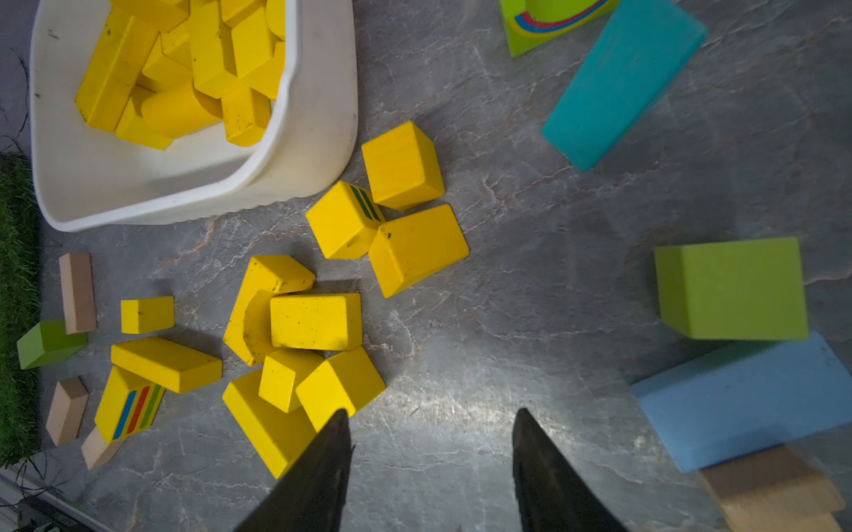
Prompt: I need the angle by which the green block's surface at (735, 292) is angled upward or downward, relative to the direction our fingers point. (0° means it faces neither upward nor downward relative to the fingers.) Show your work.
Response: Normal (right, down, forward): x=-0.36, y=0.04, z=-0.93
Fingers: x=0.01, y=-0.47, z=0.89
Result: Upward by 25 deg

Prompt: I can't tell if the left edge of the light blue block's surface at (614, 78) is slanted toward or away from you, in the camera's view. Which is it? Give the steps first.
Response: Normal (right, down, forward): x=-0.73, y=0.48, z=-0.48
Result: Away from me

